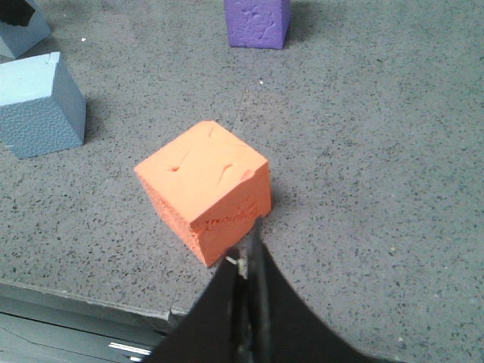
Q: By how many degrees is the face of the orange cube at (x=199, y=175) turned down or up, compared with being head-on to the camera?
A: up by 39°
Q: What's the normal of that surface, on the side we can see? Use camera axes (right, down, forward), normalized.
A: (-0.09, -0.61, -0.79)
